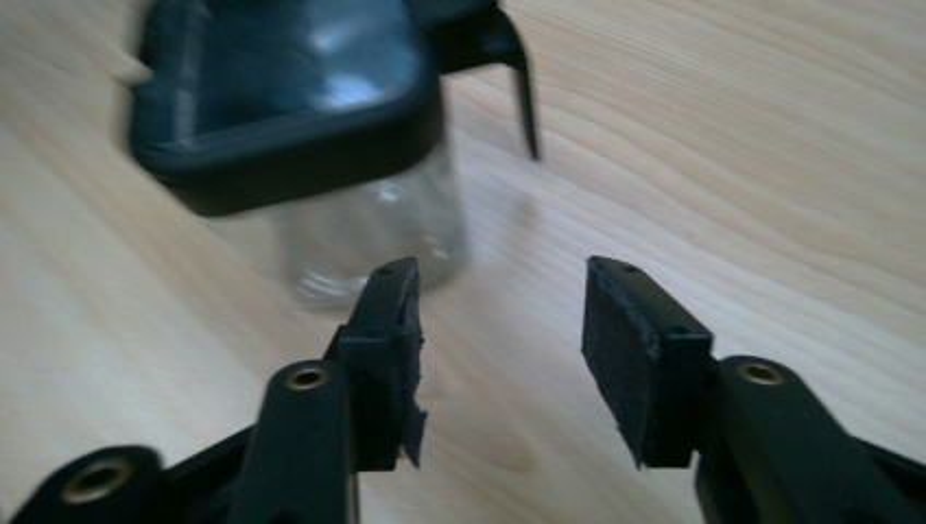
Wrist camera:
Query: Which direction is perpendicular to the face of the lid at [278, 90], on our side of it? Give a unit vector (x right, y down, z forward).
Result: [-0.06, -0.44, -0.90]
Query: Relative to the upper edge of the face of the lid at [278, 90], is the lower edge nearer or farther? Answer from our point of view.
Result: Nearer
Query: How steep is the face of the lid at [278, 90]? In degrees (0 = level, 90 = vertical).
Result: 3°
